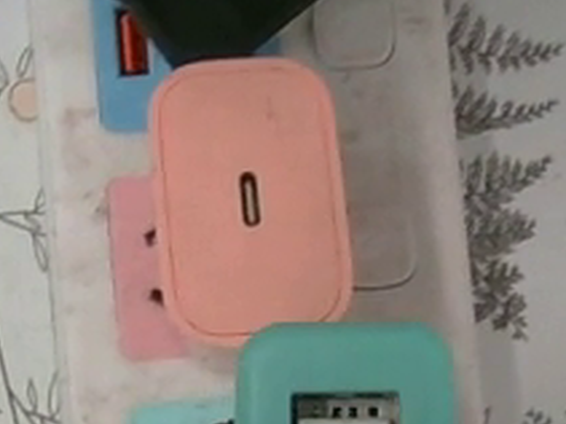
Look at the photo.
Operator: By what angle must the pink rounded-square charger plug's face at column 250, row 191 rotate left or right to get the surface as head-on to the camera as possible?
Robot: turn it 1° left
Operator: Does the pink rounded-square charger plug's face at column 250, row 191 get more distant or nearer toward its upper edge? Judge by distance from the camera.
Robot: more distant
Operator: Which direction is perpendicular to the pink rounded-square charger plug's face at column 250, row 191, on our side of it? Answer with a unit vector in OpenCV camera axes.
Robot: (0.05, -0.20, -0.98)
